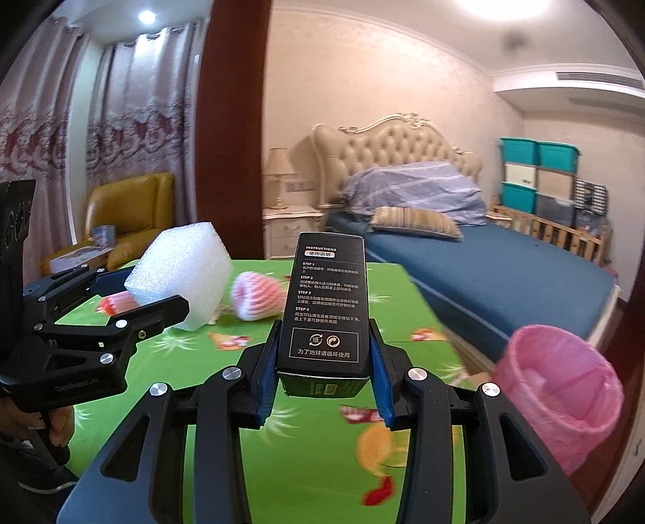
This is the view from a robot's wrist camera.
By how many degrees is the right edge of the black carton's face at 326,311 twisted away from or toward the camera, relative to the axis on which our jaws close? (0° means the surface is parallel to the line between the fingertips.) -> away by 3°
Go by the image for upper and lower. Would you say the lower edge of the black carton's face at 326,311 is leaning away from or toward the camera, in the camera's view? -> toward
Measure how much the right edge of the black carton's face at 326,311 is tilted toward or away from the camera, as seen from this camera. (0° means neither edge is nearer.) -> away by 4°
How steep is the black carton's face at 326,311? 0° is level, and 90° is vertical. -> 27°
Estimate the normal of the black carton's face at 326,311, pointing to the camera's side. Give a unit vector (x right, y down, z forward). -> (0.05, -0.67, -0.74)
